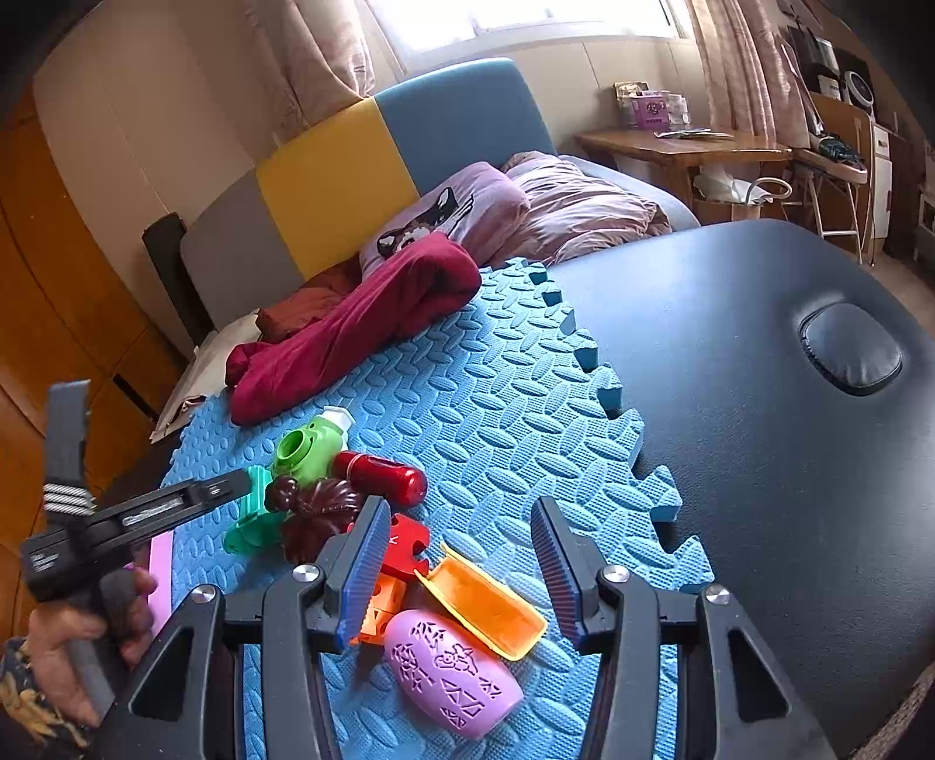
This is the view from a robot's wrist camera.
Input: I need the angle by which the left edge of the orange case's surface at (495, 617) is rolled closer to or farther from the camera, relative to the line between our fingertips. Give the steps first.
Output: Normal (right, down, forward): (-0.32, -0.56, -0.77)
Line between the fingertips: (1.00, 0.00, 0.02)
Result: 20 degrees farther
